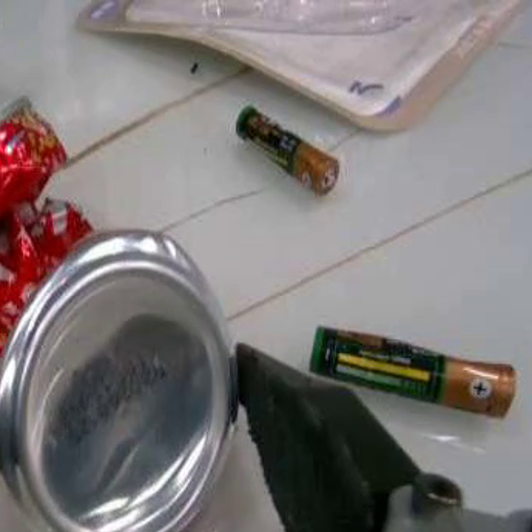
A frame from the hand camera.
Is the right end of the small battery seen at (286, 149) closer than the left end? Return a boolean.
True
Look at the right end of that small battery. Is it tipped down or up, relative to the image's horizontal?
Down
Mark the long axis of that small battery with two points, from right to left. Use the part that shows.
(334, 184) and (239, 116)
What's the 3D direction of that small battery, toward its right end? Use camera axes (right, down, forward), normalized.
[0.69, 0.53, -0.50]
